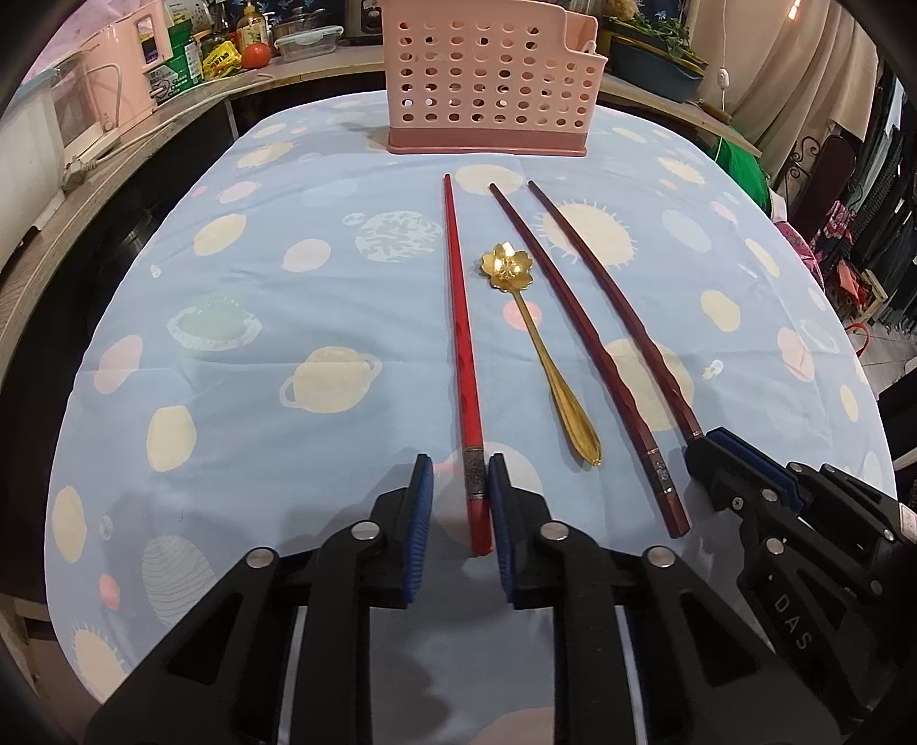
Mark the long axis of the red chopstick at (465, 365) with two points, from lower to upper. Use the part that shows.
(481, 556) and (447, 174)
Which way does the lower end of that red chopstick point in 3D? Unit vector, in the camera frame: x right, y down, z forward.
x=0.07, y=0.86, z=-0.50
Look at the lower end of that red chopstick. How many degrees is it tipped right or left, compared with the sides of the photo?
5° right
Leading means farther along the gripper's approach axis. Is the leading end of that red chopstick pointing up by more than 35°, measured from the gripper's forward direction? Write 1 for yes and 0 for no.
1
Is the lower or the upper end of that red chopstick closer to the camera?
Lower
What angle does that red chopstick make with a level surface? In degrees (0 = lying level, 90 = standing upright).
0°
